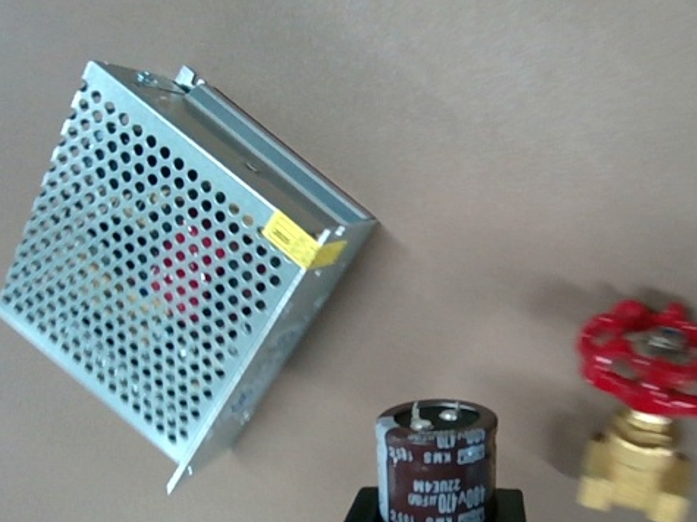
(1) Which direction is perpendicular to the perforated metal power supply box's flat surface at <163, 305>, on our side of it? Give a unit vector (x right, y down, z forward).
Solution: (-0.46, 0.13, -0.88)
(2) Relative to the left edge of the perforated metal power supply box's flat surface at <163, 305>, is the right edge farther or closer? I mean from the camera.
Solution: Closer
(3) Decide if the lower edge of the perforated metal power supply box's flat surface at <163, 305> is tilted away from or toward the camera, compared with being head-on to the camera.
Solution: Away
